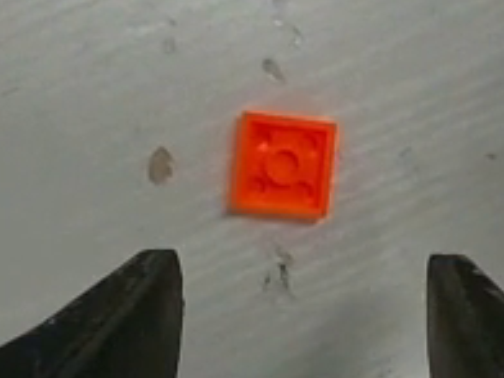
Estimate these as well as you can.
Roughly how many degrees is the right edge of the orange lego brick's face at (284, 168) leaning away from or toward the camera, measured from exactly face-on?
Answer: Away by 8 deg
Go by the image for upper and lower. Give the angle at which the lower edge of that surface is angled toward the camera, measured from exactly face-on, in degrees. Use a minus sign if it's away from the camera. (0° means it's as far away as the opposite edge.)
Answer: 1
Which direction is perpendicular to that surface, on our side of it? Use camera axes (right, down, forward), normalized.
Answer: [0.10, 0.00, -1.00]
